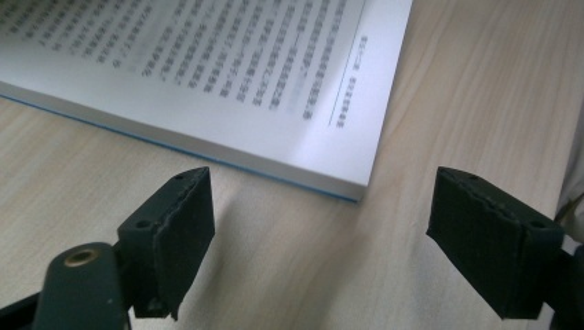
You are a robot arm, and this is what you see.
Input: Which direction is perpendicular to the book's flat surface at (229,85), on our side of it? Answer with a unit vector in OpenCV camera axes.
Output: x=0.07, y=-0.37, z=-0.93
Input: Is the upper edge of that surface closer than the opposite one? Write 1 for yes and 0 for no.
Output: 0
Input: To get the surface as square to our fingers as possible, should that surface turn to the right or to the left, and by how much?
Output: turn it left by 5 degrees
